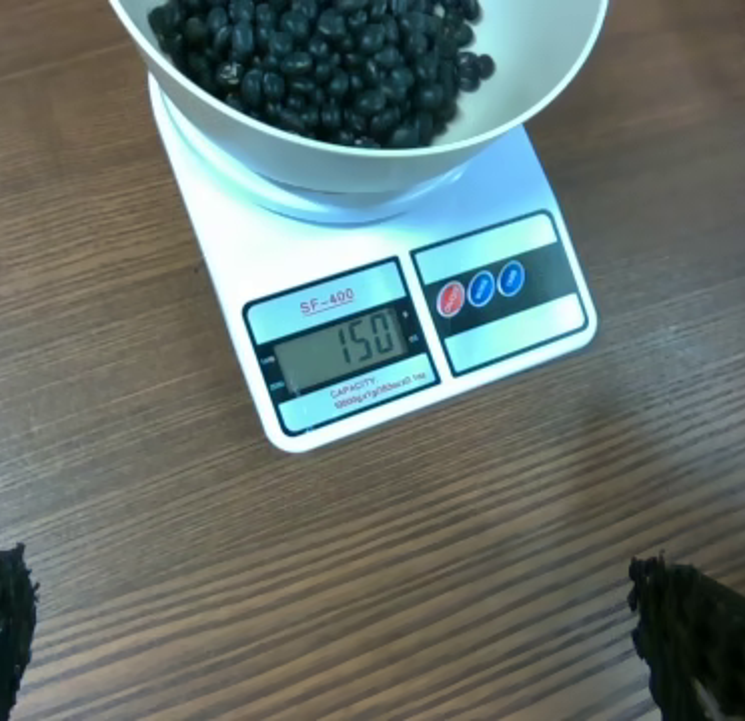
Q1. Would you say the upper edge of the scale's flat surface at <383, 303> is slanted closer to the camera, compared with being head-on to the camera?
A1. No

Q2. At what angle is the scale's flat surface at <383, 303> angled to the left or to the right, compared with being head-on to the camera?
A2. Right by 14 deg

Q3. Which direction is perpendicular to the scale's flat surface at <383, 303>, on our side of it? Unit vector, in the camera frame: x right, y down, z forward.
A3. [0.22, -0.09, -0.97]

